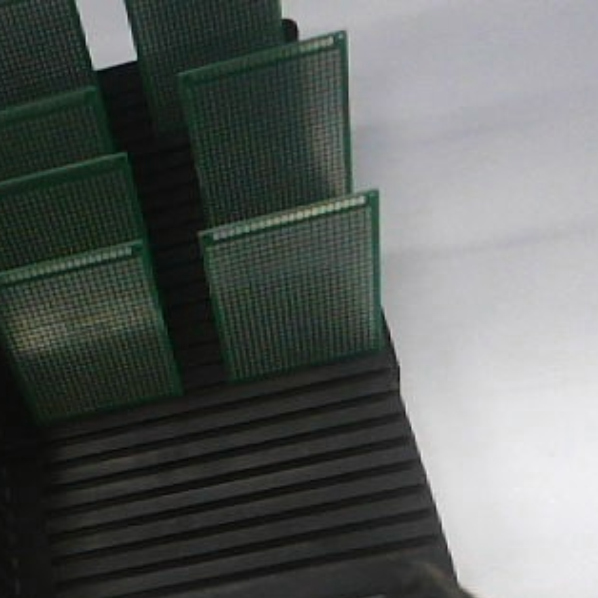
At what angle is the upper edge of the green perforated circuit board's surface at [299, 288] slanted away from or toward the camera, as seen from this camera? toward by 43 degrees
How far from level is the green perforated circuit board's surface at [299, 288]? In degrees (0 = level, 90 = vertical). 71 degrees
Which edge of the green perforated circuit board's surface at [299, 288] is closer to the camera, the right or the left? left
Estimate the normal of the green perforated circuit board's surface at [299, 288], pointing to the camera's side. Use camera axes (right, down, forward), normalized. [0.24, 0.67, -0.70]
